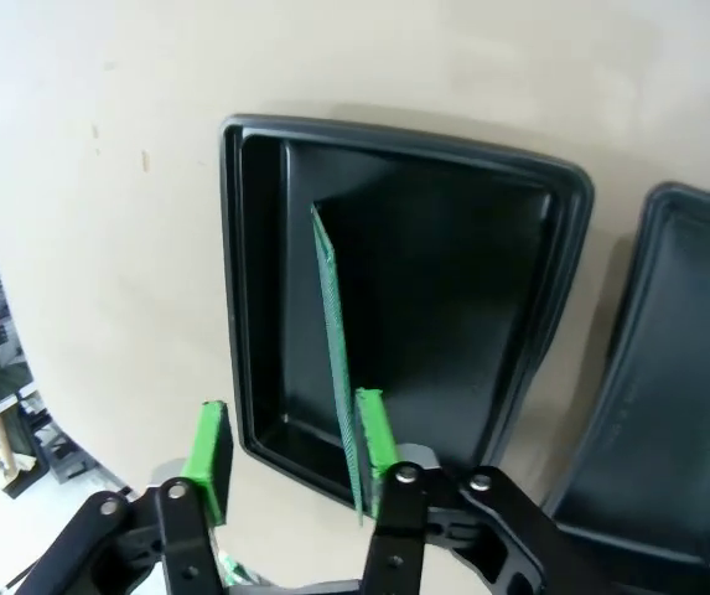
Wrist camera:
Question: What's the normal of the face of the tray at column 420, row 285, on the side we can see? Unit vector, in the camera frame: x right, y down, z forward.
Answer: [-0.44, 0.39, -0.81]

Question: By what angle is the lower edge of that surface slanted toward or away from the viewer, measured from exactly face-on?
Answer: 23° away from the viewer

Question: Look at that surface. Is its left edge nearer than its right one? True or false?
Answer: false

